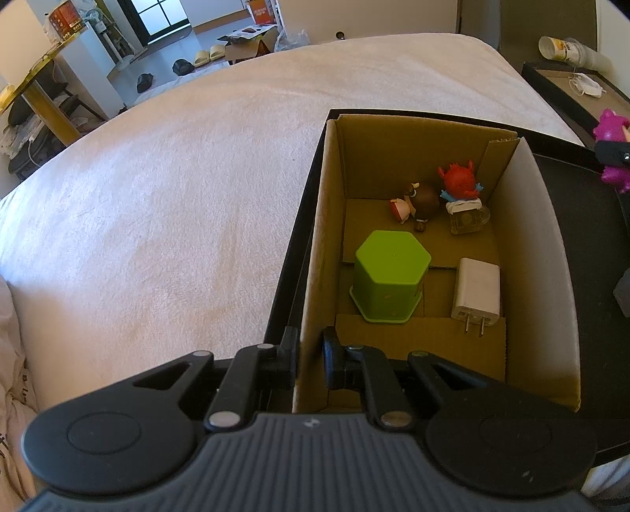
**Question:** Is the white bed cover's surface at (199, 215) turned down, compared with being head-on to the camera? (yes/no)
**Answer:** no

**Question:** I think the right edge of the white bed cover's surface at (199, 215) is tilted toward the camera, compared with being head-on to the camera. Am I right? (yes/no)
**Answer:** yes

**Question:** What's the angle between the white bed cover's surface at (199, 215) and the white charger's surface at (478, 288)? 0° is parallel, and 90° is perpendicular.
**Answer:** 7°

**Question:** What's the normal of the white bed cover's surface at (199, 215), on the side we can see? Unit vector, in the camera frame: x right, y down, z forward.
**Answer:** (-0.17, -0.45, -0.88)

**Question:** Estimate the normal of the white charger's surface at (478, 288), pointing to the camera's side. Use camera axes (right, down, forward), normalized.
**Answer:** (-0.27, -0.49, -0.83)

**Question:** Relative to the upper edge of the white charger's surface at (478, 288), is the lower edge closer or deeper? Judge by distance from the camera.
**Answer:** closer

